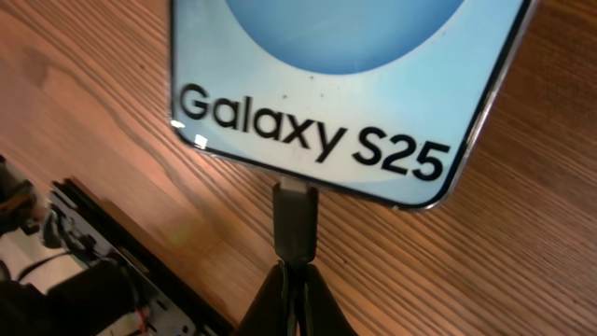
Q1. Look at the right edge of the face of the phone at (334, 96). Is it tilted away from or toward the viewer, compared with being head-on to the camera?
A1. toward

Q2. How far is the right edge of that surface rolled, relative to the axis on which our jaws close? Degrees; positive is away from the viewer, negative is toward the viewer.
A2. -15

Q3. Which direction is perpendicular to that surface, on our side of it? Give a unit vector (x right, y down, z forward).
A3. x=-0.26, y=0.34, z=-0.90

